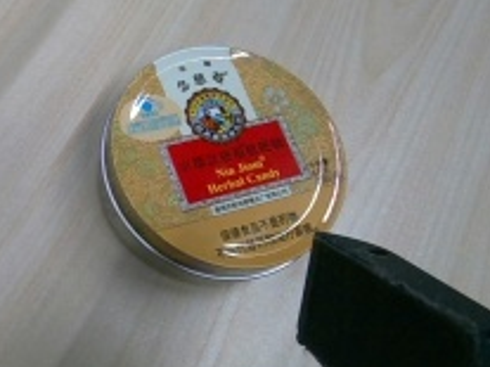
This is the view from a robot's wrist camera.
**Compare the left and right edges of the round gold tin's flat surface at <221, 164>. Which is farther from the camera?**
right

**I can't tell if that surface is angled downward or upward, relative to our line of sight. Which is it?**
up

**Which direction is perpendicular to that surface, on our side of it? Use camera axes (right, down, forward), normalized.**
[0.41, -0.37, -0.83]

